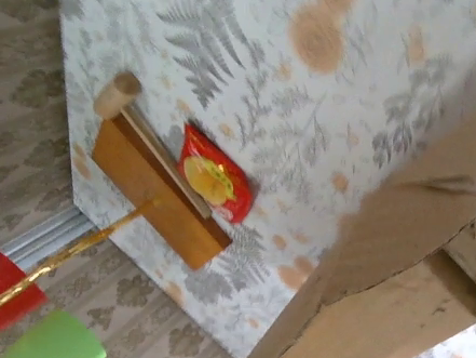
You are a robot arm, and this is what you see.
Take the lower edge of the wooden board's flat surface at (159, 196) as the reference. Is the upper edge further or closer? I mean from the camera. closer
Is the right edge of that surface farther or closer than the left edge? closer
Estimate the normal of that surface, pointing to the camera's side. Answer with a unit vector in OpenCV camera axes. (-0.66, 0.50, -0.56)
